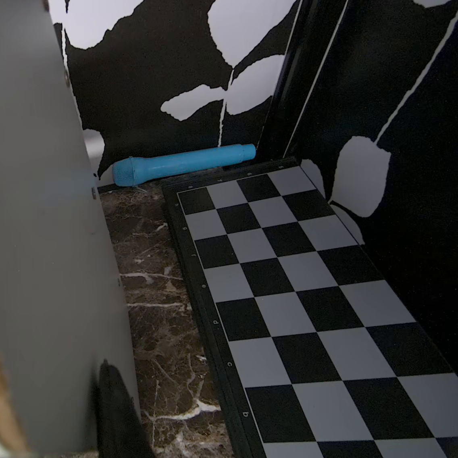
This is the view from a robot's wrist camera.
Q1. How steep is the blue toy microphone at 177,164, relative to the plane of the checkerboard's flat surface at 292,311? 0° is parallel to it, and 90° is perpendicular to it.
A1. 9 degrees

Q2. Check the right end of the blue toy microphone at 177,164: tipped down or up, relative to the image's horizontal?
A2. up

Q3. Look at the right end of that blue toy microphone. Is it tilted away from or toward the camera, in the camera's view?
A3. away from the camera

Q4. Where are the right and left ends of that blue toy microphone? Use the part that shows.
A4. 255,150 and 113,175

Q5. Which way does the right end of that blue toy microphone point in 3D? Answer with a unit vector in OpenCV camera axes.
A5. x=0.87, y=-0.16, z=0.46

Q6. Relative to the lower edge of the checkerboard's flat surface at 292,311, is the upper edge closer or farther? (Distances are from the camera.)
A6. farther

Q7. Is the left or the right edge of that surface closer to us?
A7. the left edge

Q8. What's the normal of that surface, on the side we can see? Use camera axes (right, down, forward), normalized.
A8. x=0.15, y=-0.56, z=-0.82

